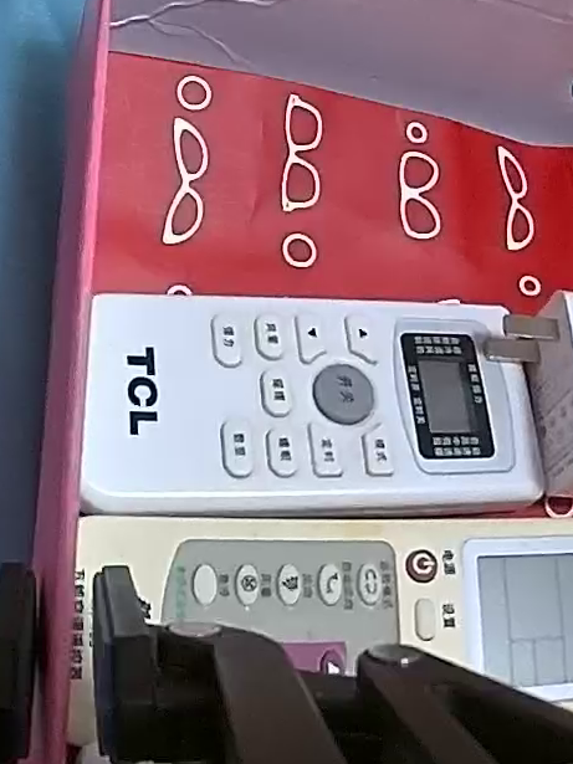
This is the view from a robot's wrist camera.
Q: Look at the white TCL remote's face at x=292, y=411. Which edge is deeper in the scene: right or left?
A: the right edge
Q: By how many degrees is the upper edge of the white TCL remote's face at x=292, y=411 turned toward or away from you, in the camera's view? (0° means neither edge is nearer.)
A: away from me by 23°
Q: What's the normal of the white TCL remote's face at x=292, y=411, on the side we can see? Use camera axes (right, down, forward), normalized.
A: [0.25, -0.41, -0.88]
